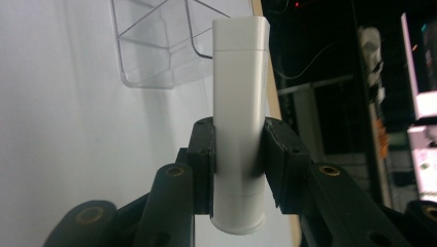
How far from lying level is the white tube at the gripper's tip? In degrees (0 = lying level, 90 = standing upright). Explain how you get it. Ends: upper (244, 17); lower (236, 234)
Axis, lower to upper (right, down, forward): (0.01, -0.97, -0.22)
Up: (0.77, -0.14, -0.62)
Result: 17°
